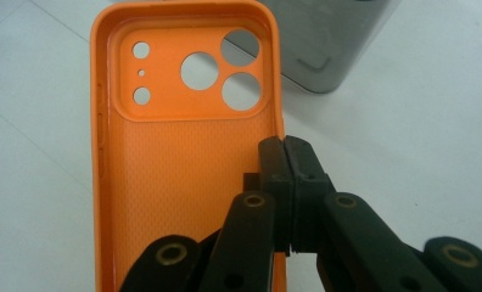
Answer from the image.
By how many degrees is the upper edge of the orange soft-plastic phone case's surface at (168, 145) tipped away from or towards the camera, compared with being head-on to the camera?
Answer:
0°
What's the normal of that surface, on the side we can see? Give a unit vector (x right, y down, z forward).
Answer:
(-0.04, 0.00, -1.00)
